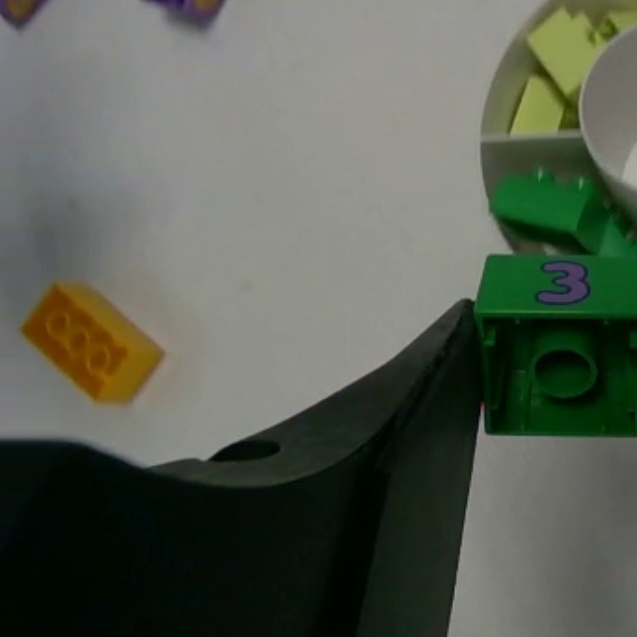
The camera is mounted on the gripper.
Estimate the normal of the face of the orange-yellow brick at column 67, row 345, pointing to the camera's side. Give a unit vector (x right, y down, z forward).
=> (-0.48, -0.06, -0.87)
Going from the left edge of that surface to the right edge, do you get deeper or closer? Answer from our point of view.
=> closer
